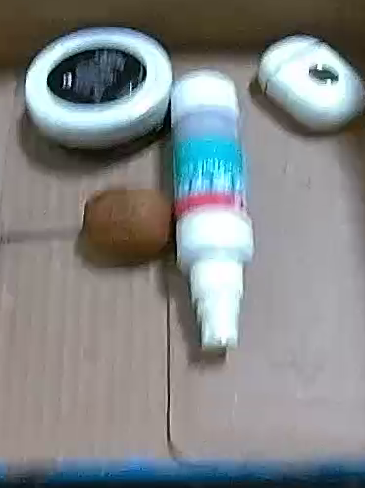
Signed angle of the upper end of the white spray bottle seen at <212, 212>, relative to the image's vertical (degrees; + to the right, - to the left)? -4
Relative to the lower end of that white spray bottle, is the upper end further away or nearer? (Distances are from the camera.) further away
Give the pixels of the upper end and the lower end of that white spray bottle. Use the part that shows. <201, 70> and <219, 356>
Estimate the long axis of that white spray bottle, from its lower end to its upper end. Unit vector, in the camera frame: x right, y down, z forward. [-0.03, -0.92, 0.39]
